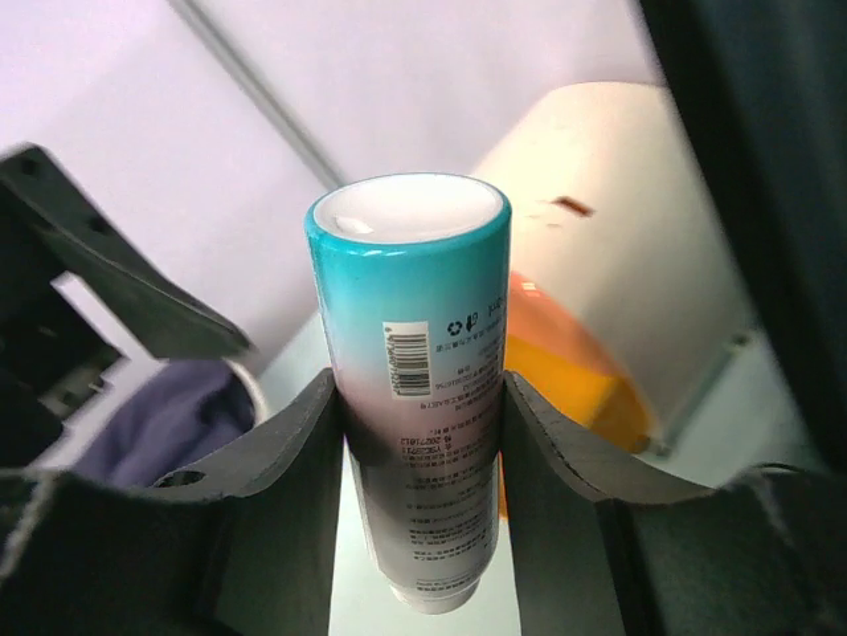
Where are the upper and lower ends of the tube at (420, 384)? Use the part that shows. (403, 174) and (438, 613)
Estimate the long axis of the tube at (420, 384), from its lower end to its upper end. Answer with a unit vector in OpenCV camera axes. x=-0.06, y=-0.85, z=-0.52
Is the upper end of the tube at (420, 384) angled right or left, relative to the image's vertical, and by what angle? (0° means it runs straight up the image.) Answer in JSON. {"direction": "left", "degrees": 5}
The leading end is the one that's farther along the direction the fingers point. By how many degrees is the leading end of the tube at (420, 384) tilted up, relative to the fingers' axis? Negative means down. 71
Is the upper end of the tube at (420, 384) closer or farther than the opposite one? closer
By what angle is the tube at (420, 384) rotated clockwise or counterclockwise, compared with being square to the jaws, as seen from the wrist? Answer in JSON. {"direction": "counterclockwise", "degrees": 3}
